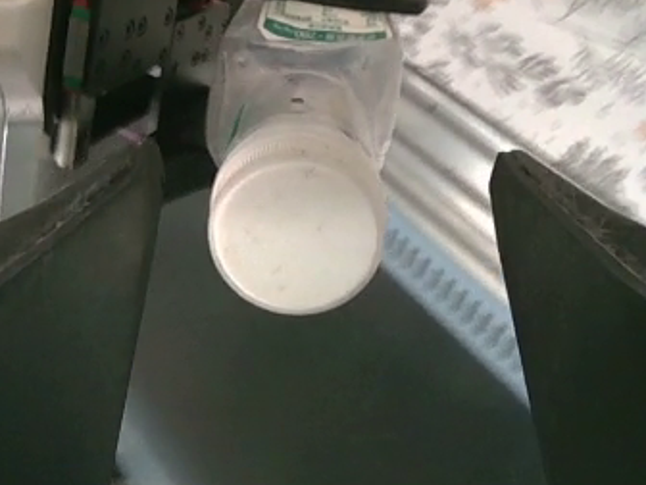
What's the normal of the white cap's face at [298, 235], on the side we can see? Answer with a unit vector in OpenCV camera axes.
[-0.05, 0.39, -0.92]
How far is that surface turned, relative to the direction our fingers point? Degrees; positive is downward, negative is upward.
-40
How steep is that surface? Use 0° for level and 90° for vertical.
42 degrees
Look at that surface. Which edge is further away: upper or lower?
lower
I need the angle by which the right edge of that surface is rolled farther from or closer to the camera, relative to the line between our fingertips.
closer by 2 degrees
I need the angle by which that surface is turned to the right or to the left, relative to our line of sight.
left by 5 degrees
